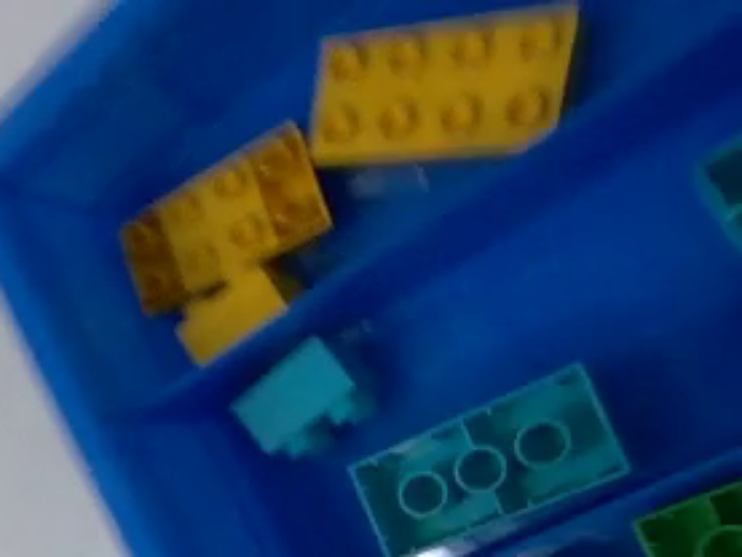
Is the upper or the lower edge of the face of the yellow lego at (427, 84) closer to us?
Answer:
Lower
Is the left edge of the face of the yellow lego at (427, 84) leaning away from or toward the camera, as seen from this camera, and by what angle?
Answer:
Away by 13 degrees
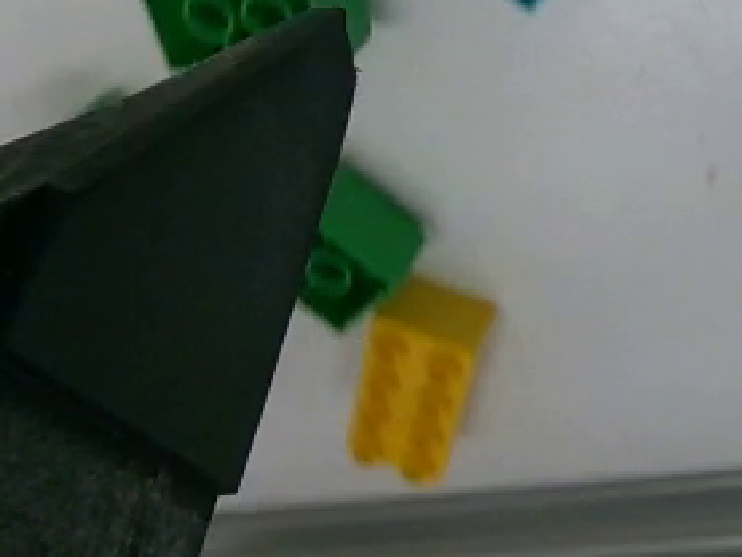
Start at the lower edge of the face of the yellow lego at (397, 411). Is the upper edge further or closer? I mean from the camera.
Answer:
Closer
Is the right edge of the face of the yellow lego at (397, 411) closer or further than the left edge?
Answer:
Closer
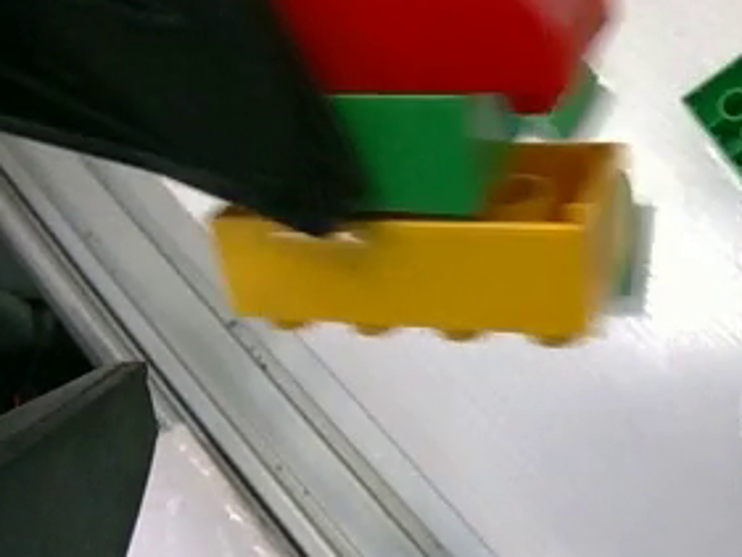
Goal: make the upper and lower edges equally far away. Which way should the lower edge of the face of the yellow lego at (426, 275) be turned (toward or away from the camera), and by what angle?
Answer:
Turn it toward the camera by 34 degrees
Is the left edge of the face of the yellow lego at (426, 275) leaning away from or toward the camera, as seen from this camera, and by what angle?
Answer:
Away by 20 degrees
